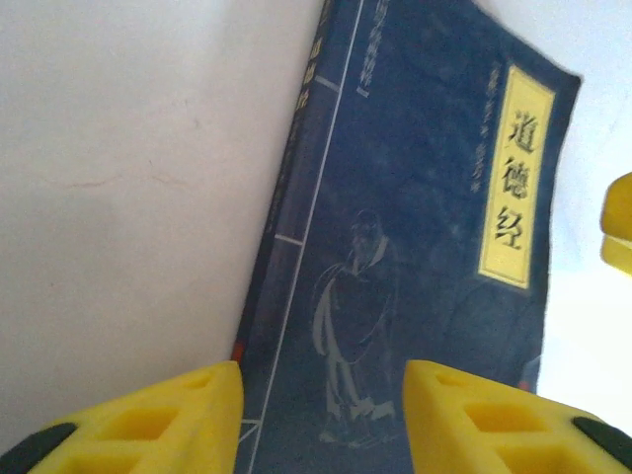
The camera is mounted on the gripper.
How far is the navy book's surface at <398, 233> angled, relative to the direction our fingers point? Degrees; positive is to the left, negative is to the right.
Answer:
-34
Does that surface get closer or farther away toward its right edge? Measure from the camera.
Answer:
farther away
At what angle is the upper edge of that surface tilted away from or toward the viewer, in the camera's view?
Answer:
away by 3°
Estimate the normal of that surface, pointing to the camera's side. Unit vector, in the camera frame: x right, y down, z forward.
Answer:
x=0.49, y=-0.04, z=-0.87
